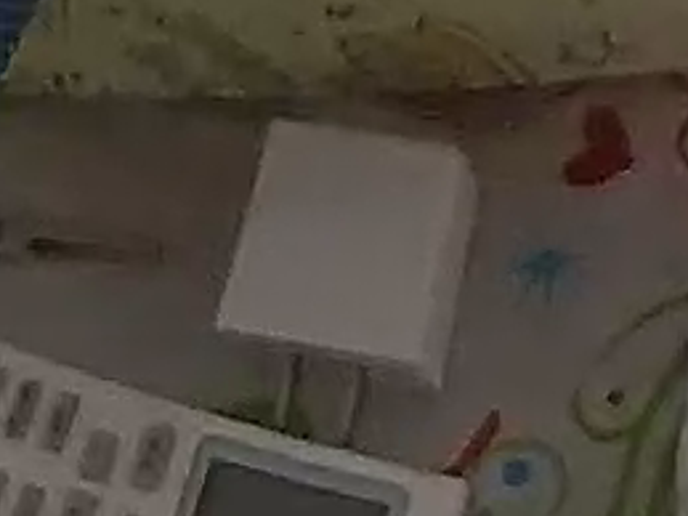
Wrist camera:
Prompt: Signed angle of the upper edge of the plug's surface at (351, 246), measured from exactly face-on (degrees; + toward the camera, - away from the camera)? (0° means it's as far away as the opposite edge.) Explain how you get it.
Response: Normal (right, down, forward): x=-0.23, y=-0.33, z=-0.91
Result: -20

